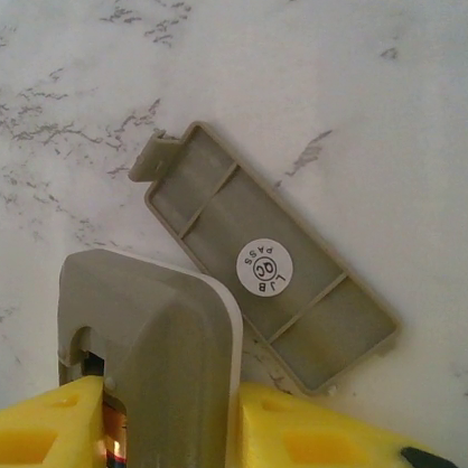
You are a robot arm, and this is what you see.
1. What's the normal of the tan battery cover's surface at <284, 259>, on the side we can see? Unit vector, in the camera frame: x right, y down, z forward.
[-0.49, 0.14, -0.86]
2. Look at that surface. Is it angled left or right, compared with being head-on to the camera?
Left
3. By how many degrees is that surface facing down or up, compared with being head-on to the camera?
12 deg down
